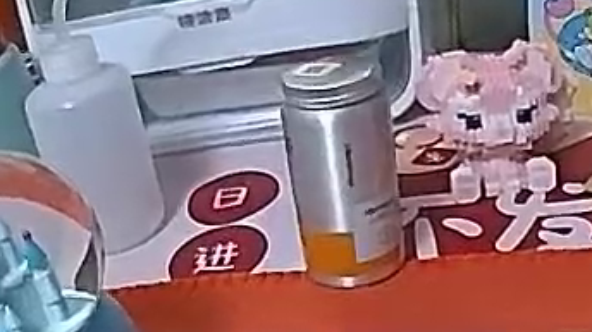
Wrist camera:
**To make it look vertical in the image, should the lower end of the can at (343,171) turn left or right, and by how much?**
turn it left by 7°

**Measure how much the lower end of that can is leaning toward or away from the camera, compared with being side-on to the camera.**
away from the camera by 21°

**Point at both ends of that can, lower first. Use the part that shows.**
(358,286) and (329,56)

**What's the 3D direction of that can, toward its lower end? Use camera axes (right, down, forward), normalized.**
(0.15, 0.93, 0.35)

